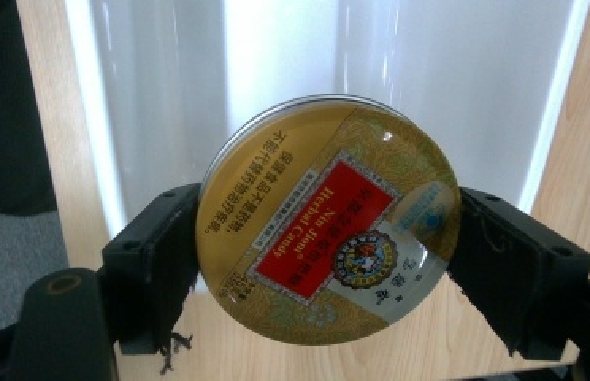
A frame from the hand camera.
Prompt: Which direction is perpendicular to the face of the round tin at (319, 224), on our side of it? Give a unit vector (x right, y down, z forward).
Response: (0.08, 0.31, -0.95)

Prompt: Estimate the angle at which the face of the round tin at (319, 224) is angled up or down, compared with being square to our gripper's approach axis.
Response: 0 deg

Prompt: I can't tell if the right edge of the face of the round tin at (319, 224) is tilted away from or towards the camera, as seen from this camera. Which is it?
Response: away from the camera

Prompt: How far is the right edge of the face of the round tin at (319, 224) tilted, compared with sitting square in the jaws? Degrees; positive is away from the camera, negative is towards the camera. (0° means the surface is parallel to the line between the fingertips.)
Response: 4

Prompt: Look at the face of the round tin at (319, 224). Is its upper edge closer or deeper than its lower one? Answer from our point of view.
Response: closer

